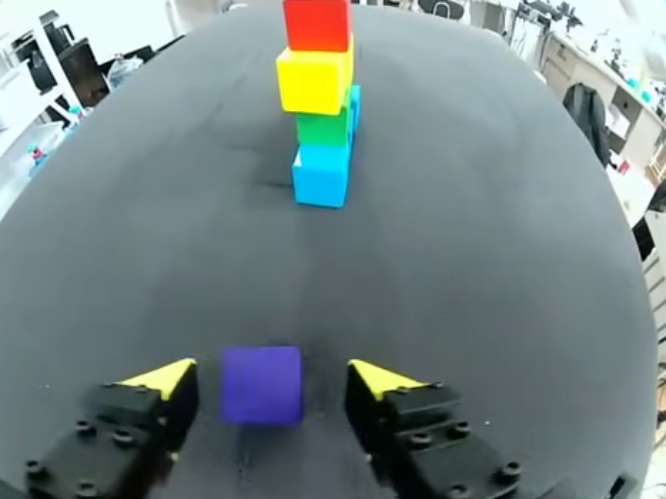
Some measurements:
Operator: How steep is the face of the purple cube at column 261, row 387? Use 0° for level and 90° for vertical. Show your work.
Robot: Normal (right, down, forward): [0.05, -0.53, -0.85]
Up: [0.05, -0.54, -0.84]
Result: 1 degree
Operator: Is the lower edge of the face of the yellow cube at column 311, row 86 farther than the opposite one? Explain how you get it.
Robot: Normal (right, down, forward): [-0.11, 0.79, -0.61]
Result: yes
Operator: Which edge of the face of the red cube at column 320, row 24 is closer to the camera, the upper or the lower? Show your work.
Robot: Normal (right, down, forward): [-0.07, 0.78, -0.62]
Result: the upper edge
